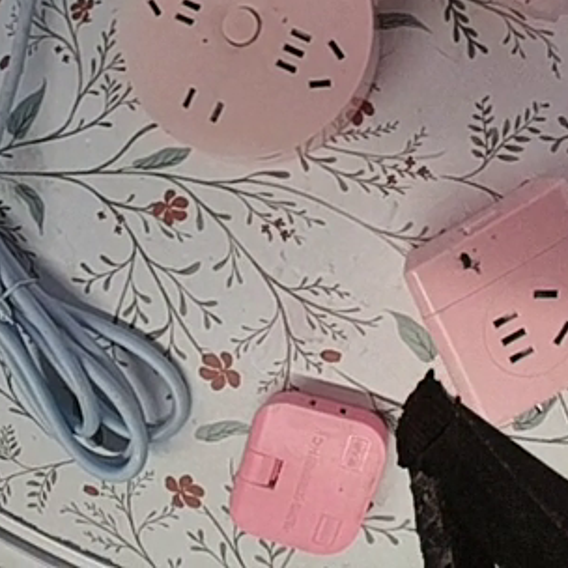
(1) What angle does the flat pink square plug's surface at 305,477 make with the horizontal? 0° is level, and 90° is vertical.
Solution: 1°
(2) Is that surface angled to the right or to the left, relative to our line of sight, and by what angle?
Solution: 12° to the left
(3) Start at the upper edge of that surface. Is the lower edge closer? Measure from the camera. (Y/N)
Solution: N
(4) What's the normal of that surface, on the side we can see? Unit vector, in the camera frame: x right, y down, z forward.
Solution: x=-0.22, y=0.14, z=-0.97
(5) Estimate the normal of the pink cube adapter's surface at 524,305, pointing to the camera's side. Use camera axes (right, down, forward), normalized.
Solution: x=-0.21, y=0.14, z=-0.97
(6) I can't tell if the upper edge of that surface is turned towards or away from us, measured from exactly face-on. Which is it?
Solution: towards us
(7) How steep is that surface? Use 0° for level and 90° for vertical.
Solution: 0°
